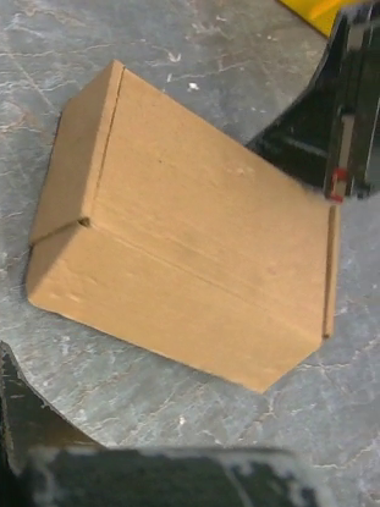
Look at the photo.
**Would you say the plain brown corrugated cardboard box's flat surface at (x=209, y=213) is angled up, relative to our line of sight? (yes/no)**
Yes.

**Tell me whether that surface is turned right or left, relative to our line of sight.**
Right.

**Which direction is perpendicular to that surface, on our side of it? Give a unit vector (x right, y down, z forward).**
(0.72, -0.24, -0.65)

